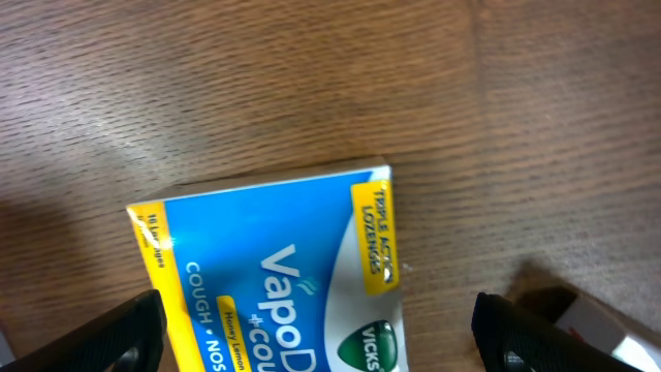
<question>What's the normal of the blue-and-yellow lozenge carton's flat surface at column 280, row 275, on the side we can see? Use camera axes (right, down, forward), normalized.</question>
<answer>x=-0.05, y=0.18, z=-0.98</answer>
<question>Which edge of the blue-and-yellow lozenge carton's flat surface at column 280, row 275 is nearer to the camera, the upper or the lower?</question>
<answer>the upper edge</answer>
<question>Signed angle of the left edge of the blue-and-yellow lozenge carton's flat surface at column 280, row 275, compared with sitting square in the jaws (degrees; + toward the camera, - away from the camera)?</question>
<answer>-3</answer>
